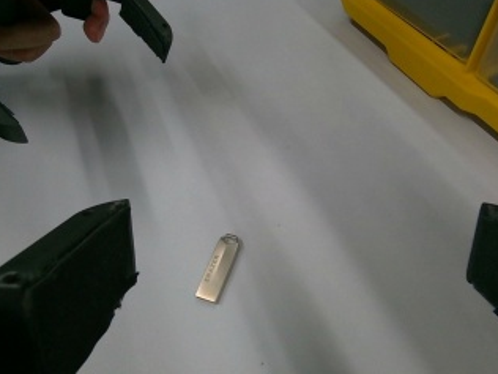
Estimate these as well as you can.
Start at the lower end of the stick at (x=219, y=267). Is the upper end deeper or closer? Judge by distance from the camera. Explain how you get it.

Ends: upper (x=233, y=234); lower (x=205, y=301)
Axis, lower to upper (right, down, forward): (0.34, -0.80, 0.49)
Result: deeper

